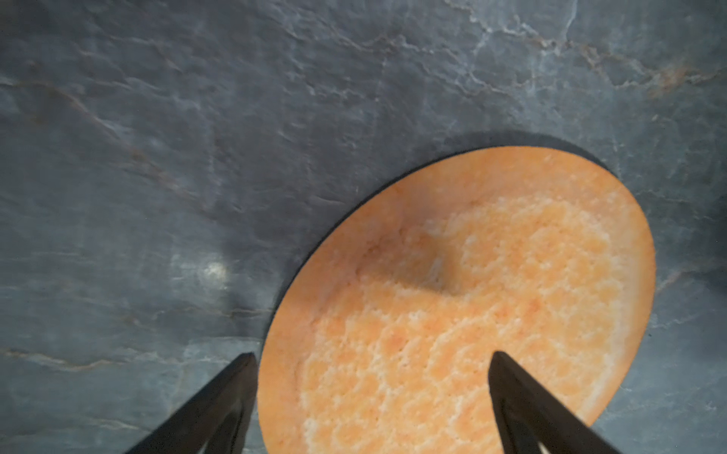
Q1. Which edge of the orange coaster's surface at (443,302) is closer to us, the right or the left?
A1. the left edge

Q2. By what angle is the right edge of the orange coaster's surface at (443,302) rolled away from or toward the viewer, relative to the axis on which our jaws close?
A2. away from the viewer by 11 degrees

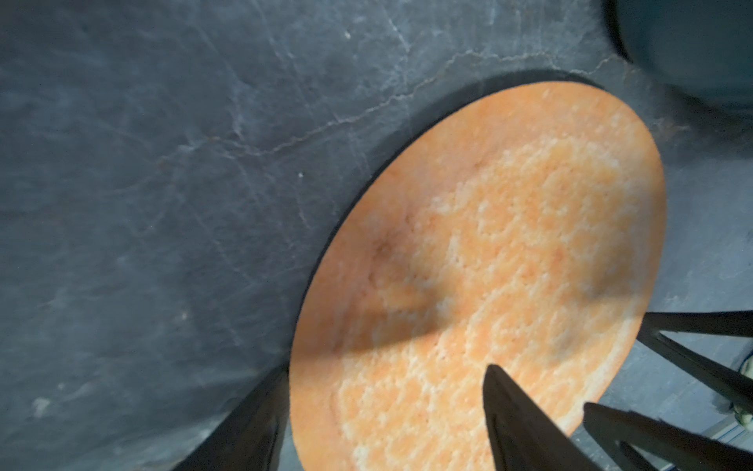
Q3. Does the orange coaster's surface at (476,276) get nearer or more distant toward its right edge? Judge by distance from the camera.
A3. more distant

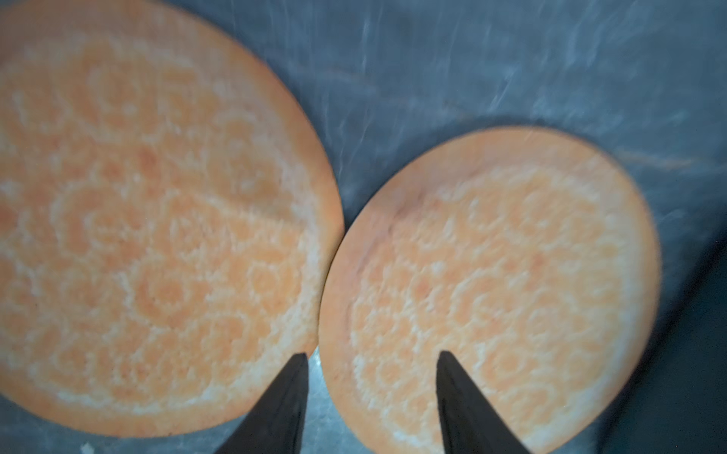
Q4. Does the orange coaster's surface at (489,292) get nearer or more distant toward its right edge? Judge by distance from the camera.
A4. more distant

